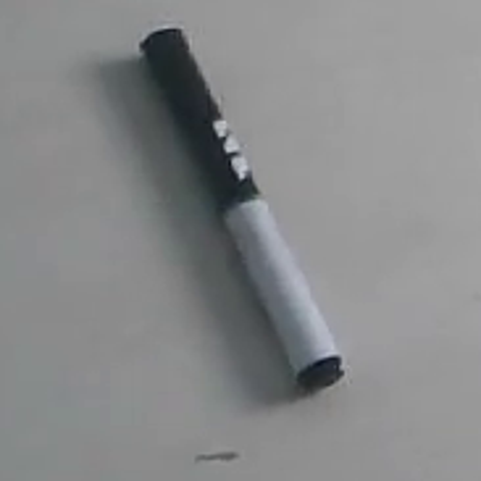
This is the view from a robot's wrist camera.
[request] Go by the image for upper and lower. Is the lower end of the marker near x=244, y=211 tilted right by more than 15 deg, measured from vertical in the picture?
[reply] Yes.
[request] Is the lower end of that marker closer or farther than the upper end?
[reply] Closer.
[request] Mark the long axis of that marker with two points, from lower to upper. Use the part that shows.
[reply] x=327, y=386 and x=156, y=31
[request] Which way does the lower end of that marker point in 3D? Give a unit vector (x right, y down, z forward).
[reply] (0.39, 0.85, -0.37)
